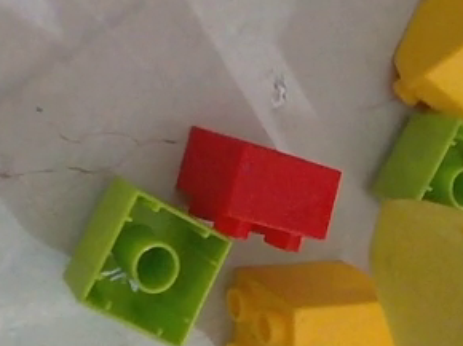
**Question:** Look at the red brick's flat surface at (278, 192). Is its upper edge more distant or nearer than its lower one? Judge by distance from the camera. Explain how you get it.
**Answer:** Normal (right, down, forward): [0.41, 0.18, -0.89]
Result: nearer

